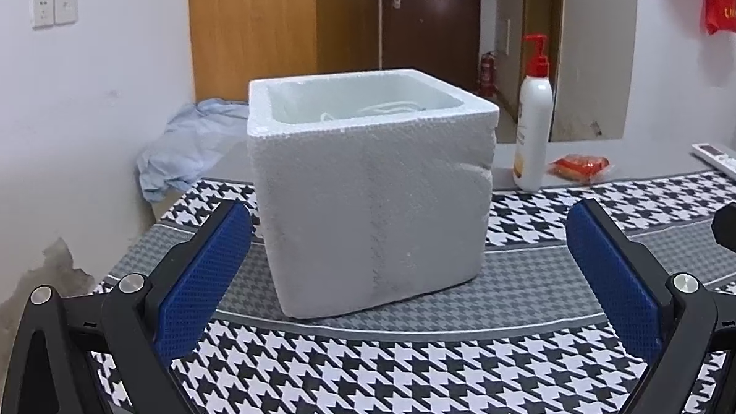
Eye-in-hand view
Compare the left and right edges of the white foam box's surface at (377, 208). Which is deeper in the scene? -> right
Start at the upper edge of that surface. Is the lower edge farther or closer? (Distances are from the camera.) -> farther
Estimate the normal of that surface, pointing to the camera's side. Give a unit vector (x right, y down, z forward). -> (0.29, 0.48, -0.83)
